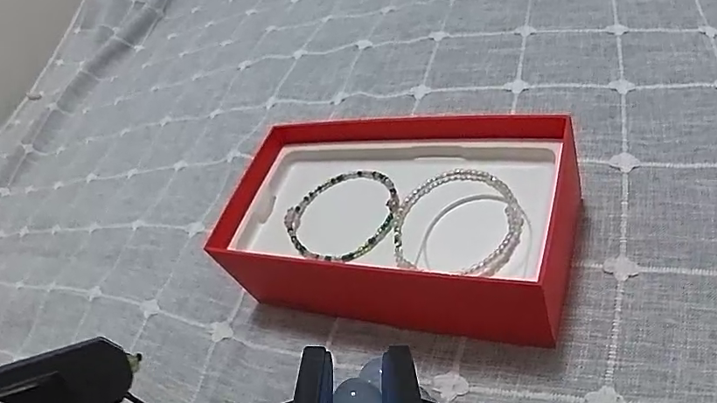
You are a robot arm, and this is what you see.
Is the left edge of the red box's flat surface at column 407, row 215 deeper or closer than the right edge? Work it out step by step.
Normal (right, down, forward): [-0.39, -0.58, -0.71]
Result: deeper
